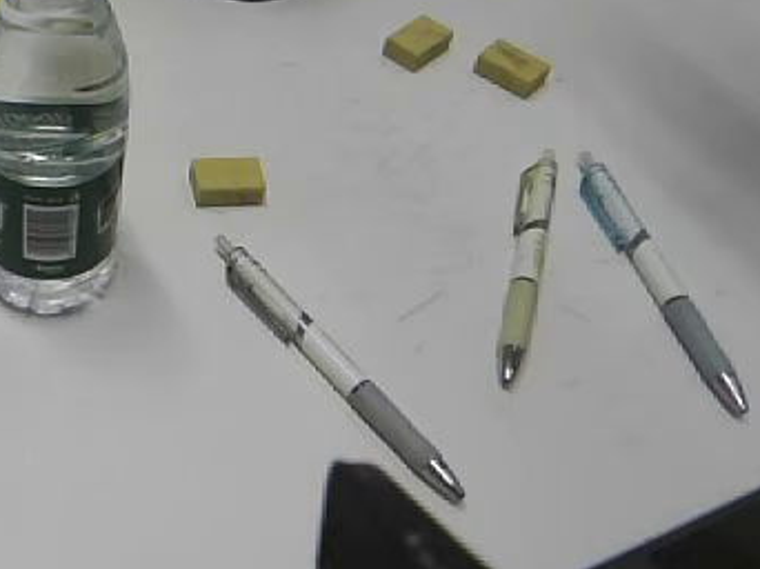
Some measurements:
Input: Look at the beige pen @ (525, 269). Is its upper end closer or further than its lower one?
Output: Further.
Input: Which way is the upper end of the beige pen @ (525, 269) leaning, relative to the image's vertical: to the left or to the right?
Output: Right.
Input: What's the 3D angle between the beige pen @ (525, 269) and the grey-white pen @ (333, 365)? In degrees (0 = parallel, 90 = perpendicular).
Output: 55°.
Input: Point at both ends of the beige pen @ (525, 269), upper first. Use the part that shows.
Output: (543, 149) and (507, 388)
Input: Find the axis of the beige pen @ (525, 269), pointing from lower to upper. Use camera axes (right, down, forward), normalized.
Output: (0.18, -0.67, 0.72)
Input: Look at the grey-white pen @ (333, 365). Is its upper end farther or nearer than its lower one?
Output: Farther.
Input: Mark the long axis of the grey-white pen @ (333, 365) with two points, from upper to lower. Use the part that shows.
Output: (212, 242) and (464, 498)
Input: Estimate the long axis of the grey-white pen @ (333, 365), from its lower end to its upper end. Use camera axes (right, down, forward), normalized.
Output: (-0.67, -0.64, 0.37)
